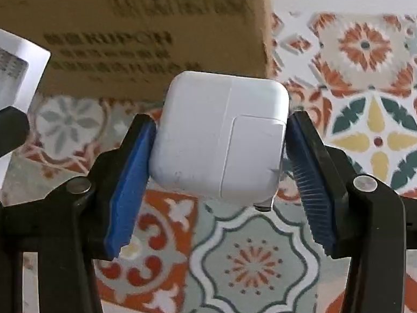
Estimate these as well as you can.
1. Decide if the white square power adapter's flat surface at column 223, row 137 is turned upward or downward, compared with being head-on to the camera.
up
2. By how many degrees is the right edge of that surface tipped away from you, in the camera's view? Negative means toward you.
-5
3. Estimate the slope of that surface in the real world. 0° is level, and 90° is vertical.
13°
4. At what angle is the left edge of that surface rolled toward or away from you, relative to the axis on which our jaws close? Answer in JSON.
{"direction": "away", "degrees": 6}
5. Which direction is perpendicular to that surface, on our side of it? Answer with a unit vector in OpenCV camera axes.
x=-0.13, y=-0.13, z=-0.98
